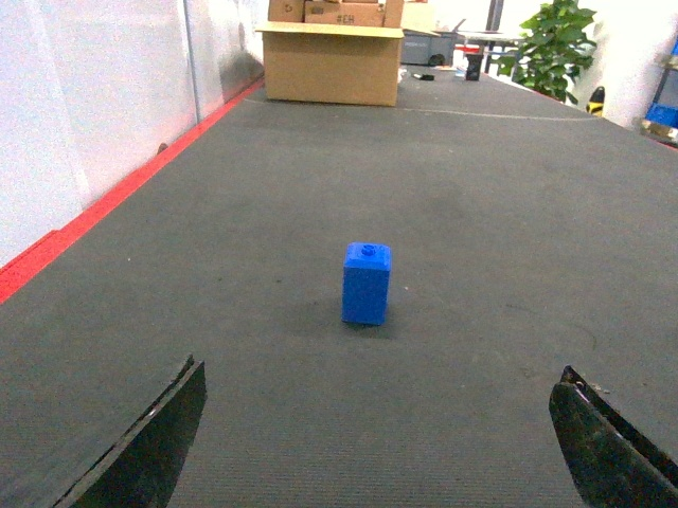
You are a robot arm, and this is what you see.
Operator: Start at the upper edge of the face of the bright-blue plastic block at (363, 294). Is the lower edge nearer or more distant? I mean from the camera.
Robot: more distant
